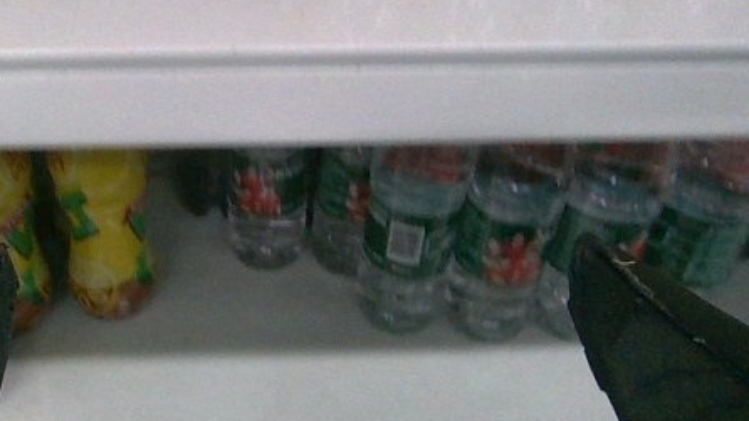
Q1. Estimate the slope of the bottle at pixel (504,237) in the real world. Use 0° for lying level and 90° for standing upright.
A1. 88°

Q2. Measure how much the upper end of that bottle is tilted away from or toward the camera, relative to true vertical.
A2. away from the camera by 2°

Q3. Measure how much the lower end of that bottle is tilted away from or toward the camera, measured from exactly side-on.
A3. away from the camera by 37°

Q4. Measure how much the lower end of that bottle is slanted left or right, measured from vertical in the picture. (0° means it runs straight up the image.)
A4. left by 15°

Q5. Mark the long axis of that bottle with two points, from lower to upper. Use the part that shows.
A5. (478,338) and (529,138)

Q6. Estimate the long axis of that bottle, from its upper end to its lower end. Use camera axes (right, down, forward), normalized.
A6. [-0.11, 0.80, 0.60]

